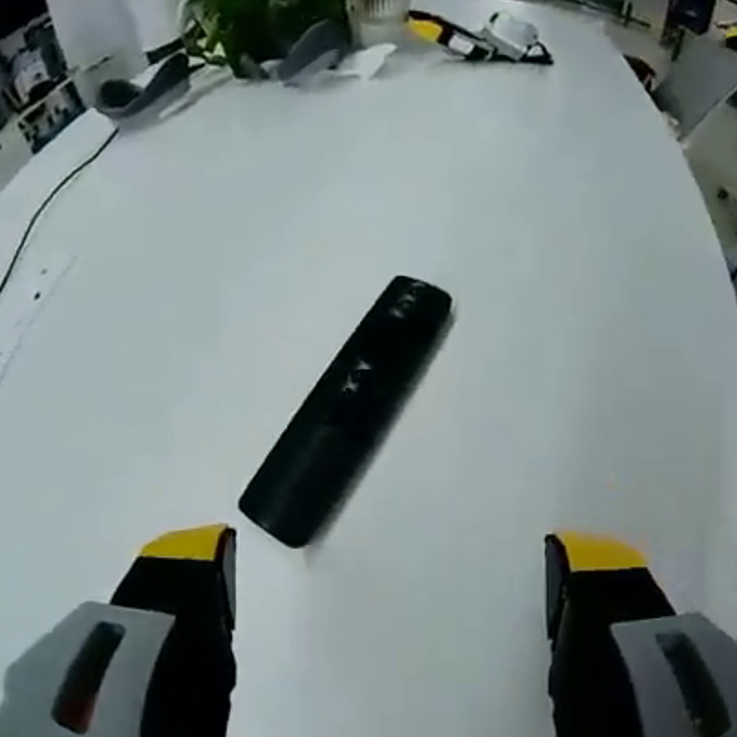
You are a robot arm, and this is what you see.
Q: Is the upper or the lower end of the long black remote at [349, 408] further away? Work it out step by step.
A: Ends: upper [432, 283]; lower [267, 532]
Axis, lower to upper (right, down, forward): (0.52, -0.78, 0.35)
Result: The upper end.
